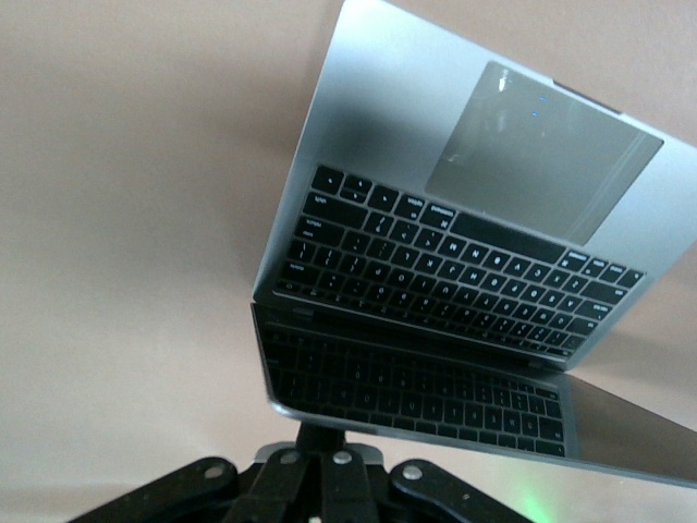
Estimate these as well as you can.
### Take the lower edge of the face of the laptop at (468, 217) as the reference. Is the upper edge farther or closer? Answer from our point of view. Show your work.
Normal (right, down, forward): x=0.09, y=0.56, z=-0.82
Result: Closer.

